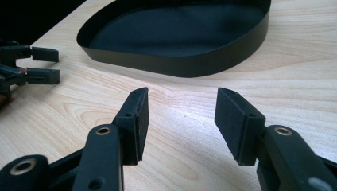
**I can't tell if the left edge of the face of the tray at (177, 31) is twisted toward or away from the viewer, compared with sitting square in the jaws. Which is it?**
Away

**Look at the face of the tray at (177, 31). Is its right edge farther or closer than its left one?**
Closer

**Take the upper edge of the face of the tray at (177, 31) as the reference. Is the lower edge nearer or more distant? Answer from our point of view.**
Nearer

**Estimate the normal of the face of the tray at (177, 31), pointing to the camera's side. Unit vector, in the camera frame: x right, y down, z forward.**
(-0.33, -0.59, -0.73)

